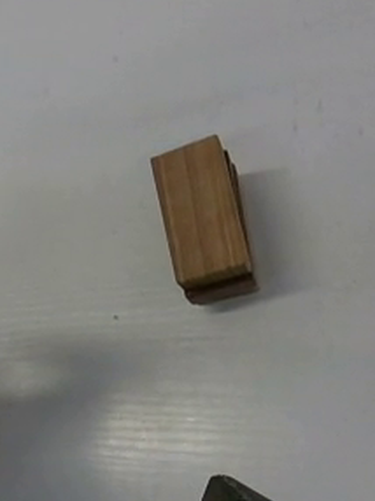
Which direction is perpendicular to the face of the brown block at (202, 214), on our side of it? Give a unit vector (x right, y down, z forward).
(-0.20, -0.29, -0.94)

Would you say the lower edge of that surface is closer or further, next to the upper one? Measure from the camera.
closer

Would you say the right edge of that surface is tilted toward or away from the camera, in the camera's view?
toward

